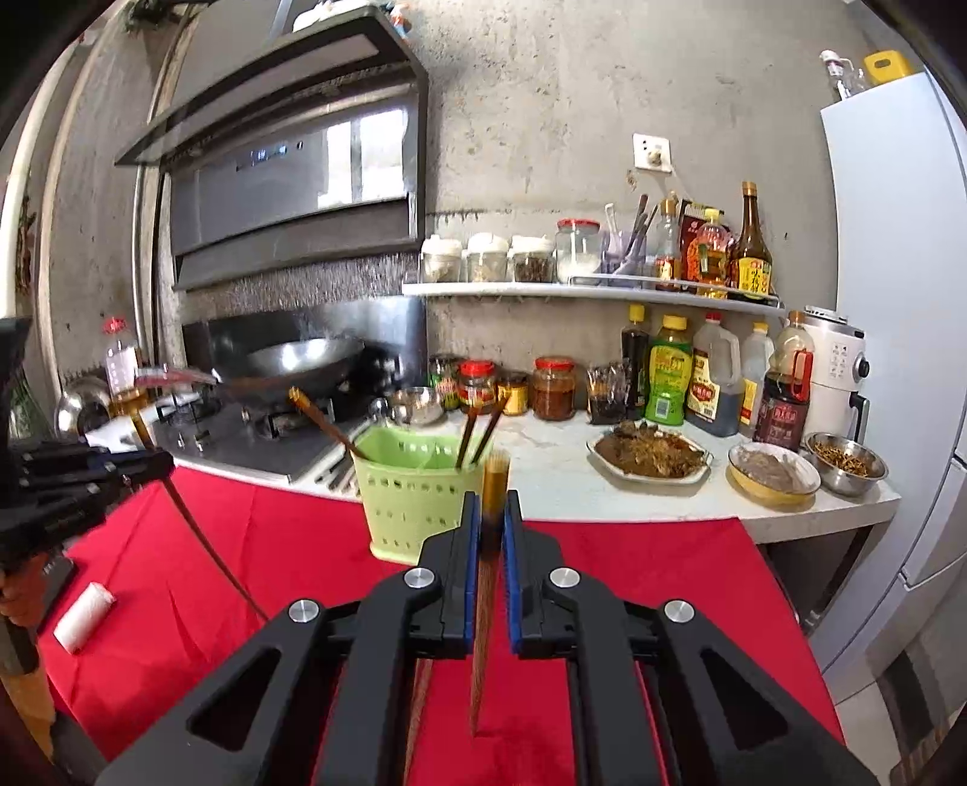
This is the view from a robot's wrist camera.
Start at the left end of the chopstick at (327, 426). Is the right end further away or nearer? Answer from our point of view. further away
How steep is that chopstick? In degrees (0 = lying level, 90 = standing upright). 53 degrees
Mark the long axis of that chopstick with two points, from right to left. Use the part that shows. (367, 461) and (288, 390)
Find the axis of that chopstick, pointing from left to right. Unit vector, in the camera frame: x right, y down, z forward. x=0.35, y=0.61, z=0.71
